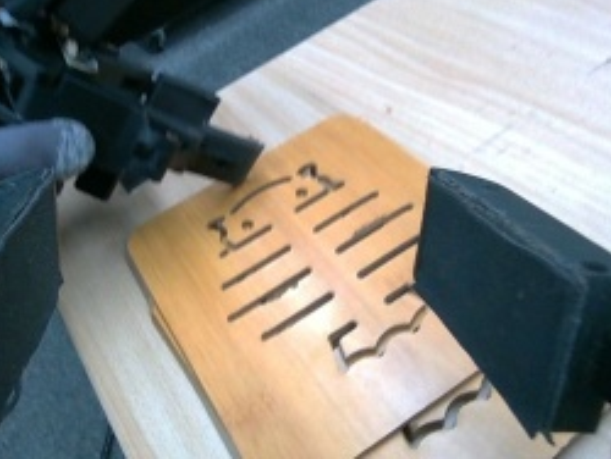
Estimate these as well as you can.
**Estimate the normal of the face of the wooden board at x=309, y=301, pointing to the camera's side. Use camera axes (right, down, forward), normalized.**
x=-0.13, y=-0.59, z=-0.80

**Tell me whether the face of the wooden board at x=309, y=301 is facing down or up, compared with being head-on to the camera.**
Up.

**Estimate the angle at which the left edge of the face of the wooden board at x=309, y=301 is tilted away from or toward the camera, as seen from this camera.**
8 deg away.

